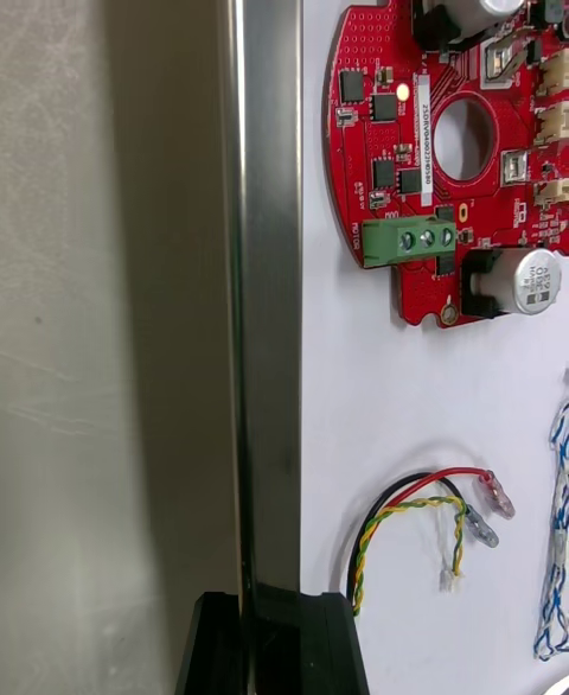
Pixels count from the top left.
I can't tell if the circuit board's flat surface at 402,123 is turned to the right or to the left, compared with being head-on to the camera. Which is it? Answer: right
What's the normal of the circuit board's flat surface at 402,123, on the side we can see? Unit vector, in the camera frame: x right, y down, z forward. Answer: (0.39, 0.24, -0.89)
